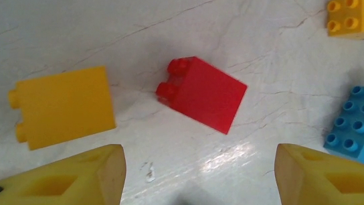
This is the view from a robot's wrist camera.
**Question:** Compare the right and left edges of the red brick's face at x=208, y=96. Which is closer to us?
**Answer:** left

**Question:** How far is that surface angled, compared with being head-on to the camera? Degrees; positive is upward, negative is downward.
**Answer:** -5

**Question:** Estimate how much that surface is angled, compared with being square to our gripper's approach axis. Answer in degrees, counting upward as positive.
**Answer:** 29

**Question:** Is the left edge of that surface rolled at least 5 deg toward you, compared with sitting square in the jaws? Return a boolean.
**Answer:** true

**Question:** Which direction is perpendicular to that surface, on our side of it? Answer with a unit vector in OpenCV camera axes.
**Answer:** [0.29, 0.11, -0.95]

